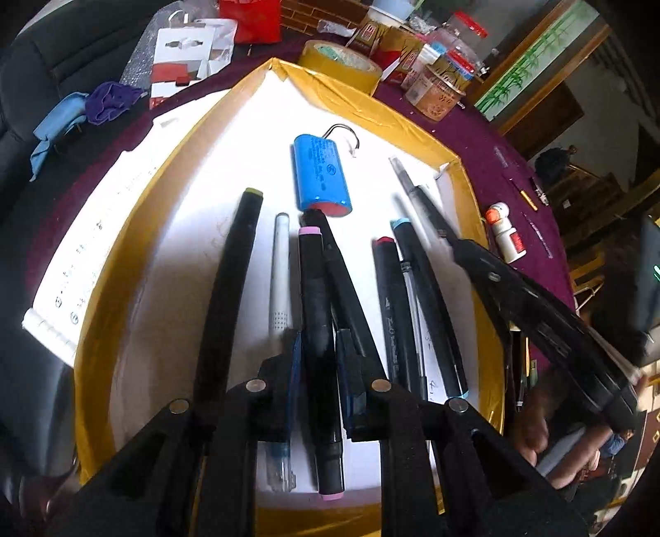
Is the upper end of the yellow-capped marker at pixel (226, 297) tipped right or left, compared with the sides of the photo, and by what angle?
right by 13 degrees

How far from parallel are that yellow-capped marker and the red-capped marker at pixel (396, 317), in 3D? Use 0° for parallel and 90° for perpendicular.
9 degrees

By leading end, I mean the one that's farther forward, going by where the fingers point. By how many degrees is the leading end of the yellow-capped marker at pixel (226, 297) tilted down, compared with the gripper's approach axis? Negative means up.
-47

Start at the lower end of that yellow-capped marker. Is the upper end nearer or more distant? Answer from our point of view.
more distant

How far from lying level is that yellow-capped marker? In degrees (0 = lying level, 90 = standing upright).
2 degrees

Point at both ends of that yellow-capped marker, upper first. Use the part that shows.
(256, 189) and (207, 406)

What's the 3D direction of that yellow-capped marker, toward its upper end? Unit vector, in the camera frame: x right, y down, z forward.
(0.06, -0.88, 0.48)

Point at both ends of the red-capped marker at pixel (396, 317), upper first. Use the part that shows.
(380, 237) and (407, 398)

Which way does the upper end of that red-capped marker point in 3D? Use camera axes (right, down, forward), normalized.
(-0.10, -0.90, 0.43)

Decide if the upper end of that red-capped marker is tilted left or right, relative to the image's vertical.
left

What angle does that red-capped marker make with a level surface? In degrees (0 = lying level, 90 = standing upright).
4 degrees

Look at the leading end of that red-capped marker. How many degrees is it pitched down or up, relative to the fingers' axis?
up by 49 degrees

